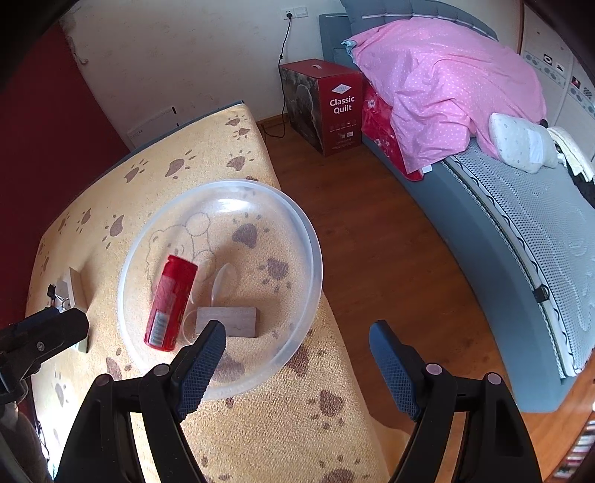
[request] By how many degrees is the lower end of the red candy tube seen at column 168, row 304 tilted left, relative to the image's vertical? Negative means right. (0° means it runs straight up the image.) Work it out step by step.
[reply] Ends: lower column 157, row 349; upper column 183, row 259
Result: 16
